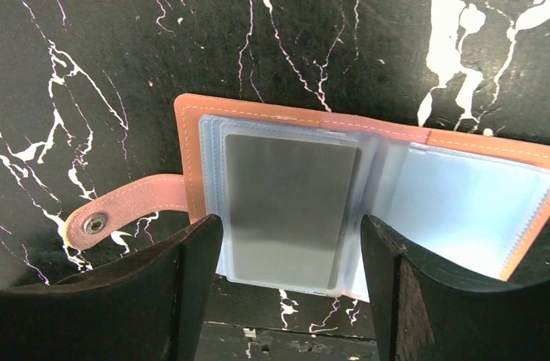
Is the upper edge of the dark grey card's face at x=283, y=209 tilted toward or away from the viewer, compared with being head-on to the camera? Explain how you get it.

Normal (right, down, forward): (-0.17, 0.51, -0.84)
Result: toward

